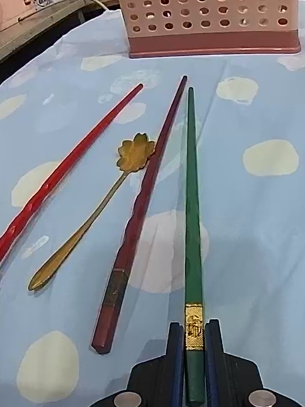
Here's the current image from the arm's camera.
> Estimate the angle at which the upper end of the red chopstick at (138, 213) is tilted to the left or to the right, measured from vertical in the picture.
To the right by 17 deg
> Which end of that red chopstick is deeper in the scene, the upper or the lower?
The upper end
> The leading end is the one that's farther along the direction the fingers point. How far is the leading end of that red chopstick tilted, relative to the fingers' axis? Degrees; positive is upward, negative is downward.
40
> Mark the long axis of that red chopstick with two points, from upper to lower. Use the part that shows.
(185, 76) and (99, 353)
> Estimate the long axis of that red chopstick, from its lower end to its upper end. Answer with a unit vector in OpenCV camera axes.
x=0.21, y=-0.72, z=0.66
